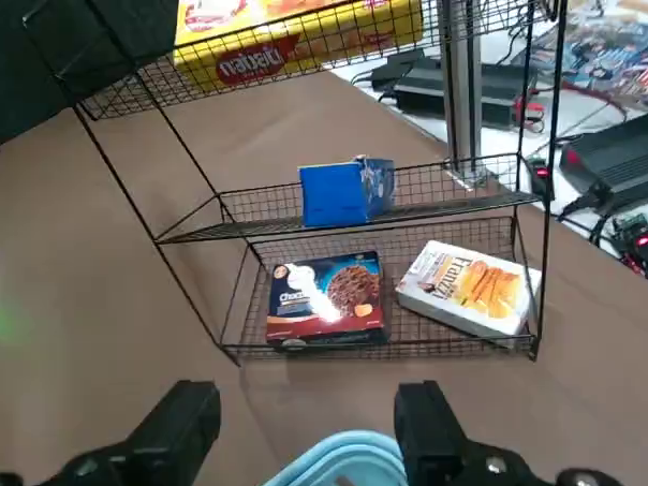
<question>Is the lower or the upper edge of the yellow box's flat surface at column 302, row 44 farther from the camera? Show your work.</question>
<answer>Normal (right, down, forward): (-0.06, 0.88, -0.48)
Result: the lower edge</answer>
